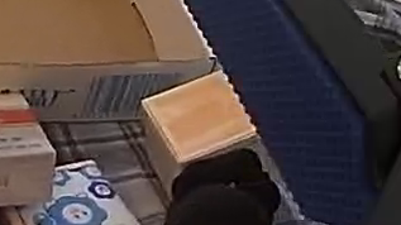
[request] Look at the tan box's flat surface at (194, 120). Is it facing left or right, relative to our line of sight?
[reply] left
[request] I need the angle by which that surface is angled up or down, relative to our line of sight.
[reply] 48 deg up
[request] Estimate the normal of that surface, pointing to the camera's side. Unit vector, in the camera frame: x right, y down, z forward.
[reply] [-0.12, -0.74, -0.66]
